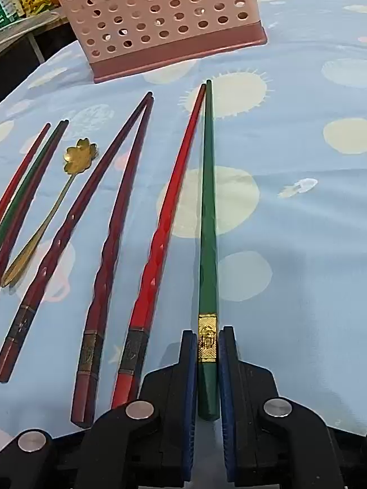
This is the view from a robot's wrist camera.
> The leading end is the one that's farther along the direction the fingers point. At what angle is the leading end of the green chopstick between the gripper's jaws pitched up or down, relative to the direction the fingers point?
37° up
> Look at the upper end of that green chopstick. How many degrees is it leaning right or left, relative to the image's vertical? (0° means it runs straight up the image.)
0°
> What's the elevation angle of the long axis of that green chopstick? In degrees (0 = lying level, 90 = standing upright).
1°
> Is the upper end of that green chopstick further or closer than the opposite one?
further
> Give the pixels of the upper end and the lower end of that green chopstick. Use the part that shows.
x=208, y=80 and x=208, y=420
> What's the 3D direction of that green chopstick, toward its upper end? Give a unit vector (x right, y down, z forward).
x=0.05, y=-0.77, z=0.64
